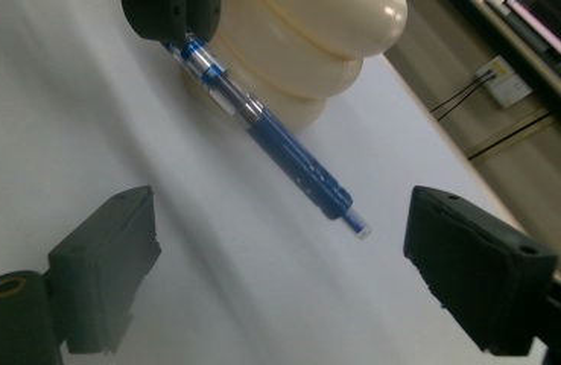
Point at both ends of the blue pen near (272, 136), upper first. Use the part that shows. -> (172, 35) and (367, 234)
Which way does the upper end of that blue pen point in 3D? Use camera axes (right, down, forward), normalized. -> (-0.69, -0.72, -0.01)
